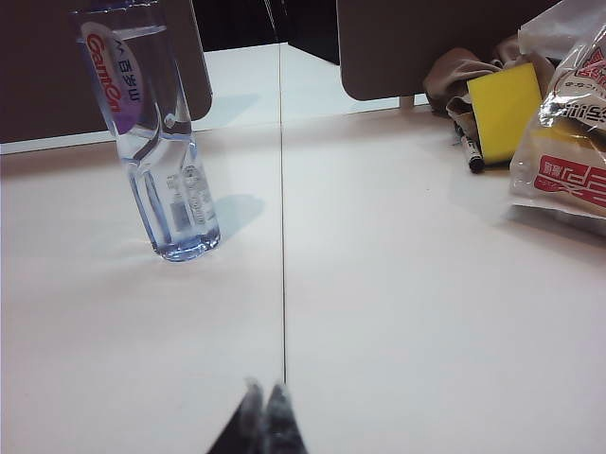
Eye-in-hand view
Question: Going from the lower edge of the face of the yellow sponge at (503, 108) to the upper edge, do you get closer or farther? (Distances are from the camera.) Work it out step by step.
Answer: Normal (right, down, forward): x=-0.46, y=-0.23, z=-0.86
Result: farther

